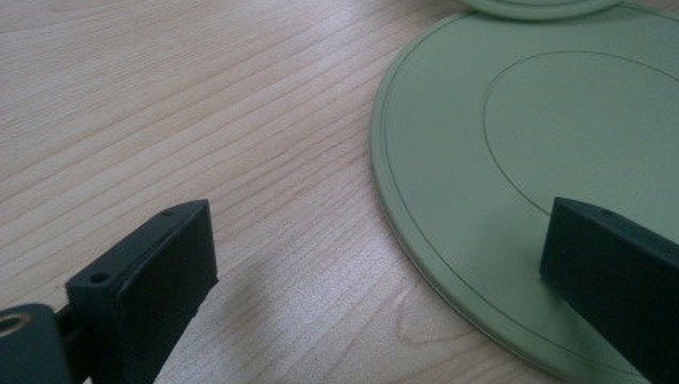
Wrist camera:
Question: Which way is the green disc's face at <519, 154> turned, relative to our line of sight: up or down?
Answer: Up.

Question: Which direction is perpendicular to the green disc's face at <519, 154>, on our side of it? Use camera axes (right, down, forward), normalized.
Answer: x=-0.03, y=-0.47, z=-0.88

